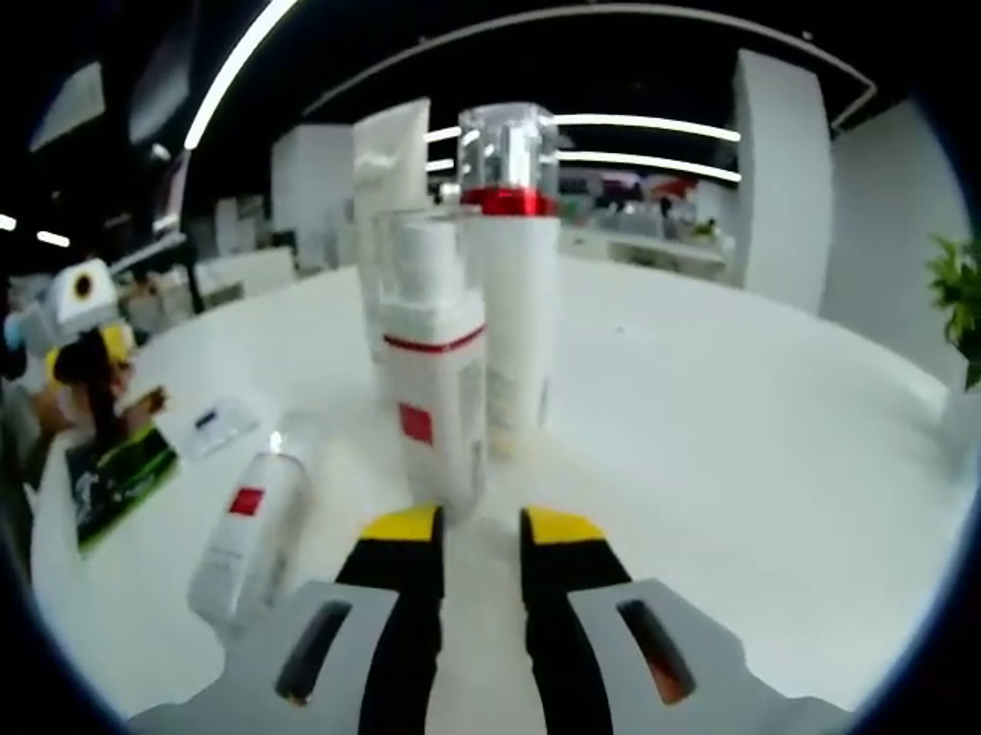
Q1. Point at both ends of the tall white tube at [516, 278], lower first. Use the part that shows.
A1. [518, 457] and [507, 103]

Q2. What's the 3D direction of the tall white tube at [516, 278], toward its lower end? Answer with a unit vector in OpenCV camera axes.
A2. x=0.05, y=0.92, z=0.39

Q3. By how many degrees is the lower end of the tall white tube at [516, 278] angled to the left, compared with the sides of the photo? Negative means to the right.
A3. -2

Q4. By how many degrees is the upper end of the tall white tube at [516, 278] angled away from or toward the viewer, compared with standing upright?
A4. 4 deg away

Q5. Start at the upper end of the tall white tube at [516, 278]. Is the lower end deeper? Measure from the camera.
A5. Yep

